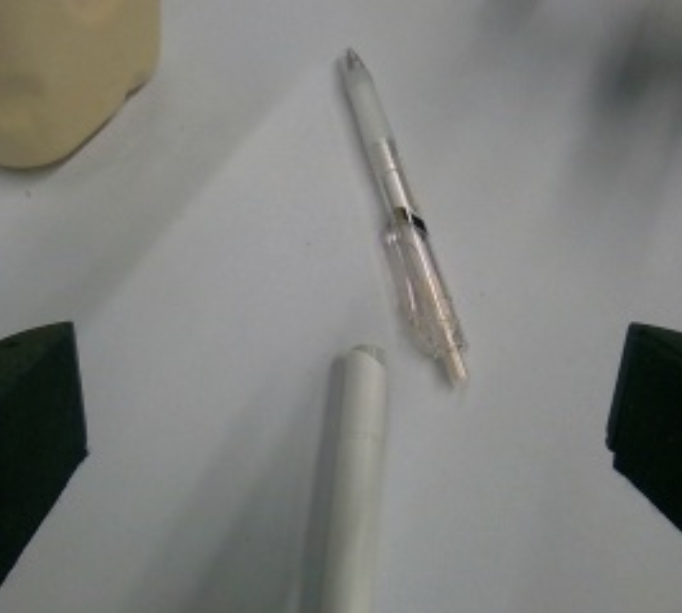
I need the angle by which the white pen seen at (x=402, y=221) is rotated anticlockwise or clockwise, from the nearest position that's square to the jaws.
anticlockwise by 13°

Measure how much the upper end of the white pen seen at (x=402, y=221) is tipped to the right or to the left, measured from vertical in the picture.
left by 17°

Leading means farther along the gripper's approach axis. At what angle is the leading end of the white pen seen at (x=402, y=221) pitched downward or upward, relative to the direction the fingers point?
up by 49°

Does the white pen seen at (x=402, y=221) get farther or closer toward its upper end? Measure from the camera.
farther

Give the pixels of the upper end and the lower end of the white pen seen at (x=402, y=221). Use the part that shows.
(x=350, y=48) and (x=451, y=386)

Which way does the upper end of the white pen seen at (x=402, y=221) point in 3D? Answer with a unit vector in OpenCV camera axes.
[-0.21, -0.91, 0.37]

